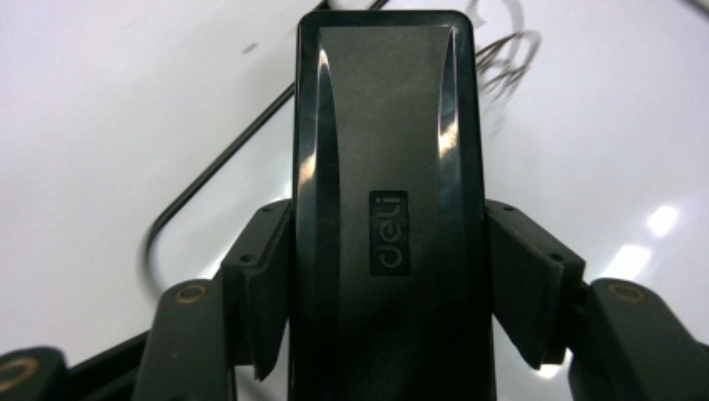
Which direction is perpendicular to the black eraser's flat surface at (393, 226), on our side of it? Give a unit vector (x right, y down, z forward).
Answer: (-0.02, -0.16, -0.99)
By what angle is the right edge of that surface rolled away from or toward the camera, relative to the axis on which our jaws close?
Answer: Toward the camera by 1°.
